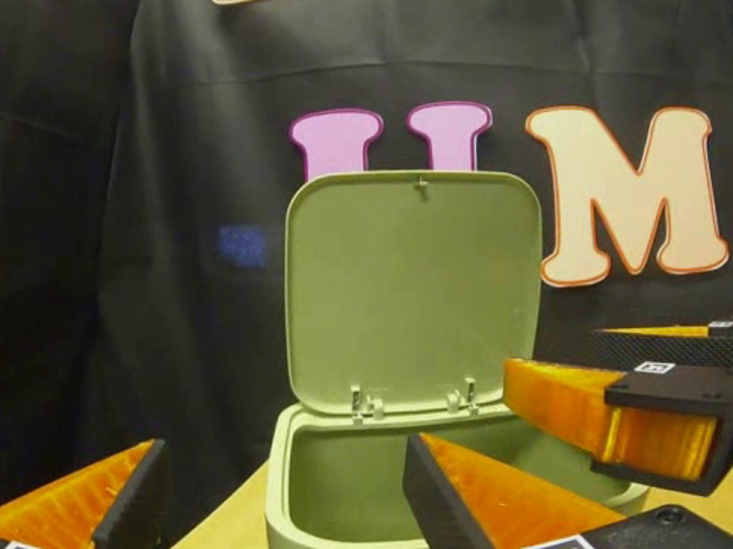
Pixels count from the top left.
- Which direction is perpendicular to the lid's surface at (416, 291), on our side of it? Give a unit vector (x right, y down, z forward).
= x=0.11, y=0.20, z=-0.97
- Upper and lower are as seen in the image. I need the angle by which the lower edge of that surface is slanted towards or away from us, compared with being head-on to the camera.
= 14° away
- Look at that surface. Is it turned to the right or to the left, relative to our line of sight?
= right
